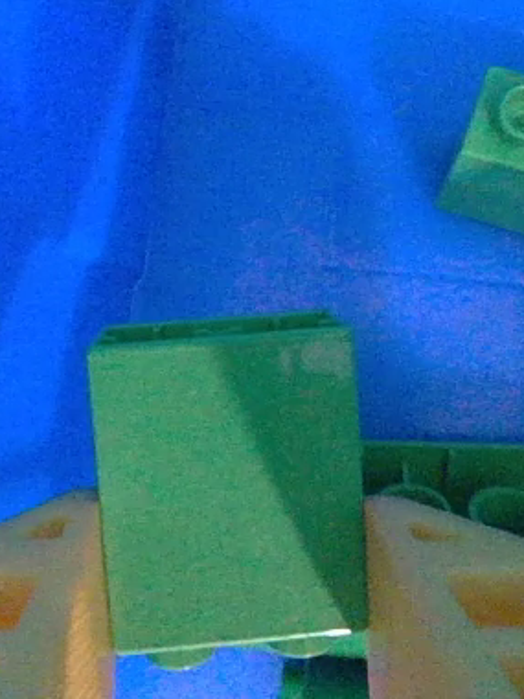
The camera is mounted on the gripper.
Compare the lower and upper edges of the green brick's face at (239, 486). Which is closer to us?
upper

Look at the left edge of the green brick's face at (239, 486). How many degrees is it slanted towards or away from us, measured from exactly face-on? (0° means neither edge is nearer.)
towards by 4°

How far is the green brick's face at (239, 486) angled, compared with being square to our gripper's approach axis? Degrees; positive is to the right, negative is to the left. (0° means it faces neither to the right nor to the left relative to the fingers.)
4

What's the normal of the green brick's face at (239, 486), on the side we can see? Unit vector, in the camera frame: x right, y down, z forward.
x=0.10, y=0.15, z=-0.98

